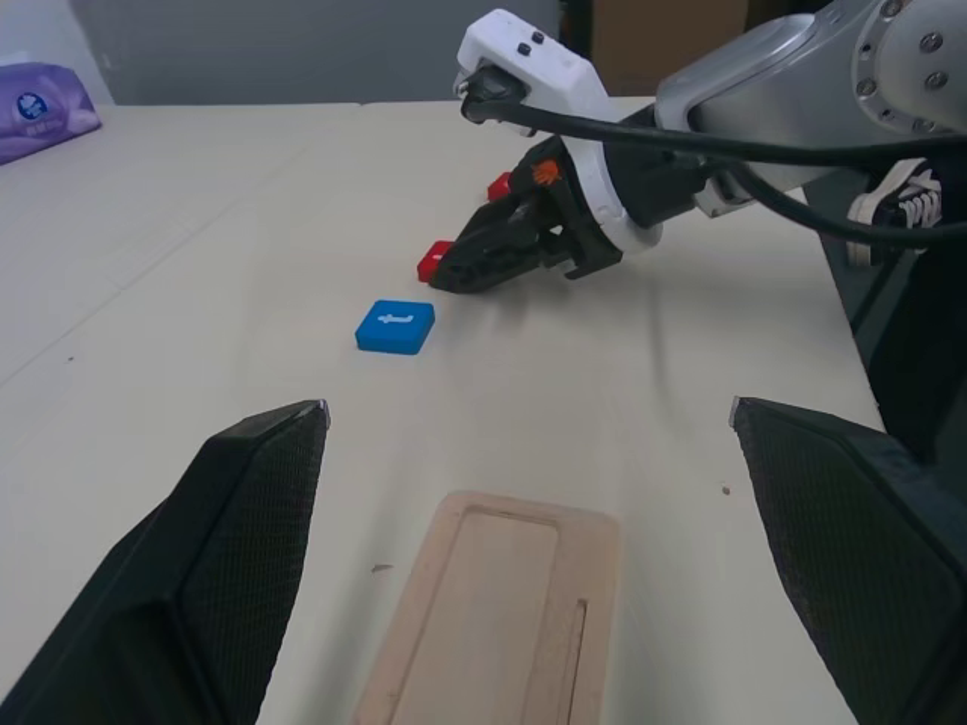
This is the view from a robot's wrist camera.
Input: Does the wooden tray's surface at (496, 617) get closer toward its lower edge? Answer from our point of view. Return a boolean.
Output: True
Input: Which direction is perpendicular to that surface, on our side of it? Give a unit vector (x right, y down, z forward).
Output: x=-0.09, y=-0.79, z=-0.60
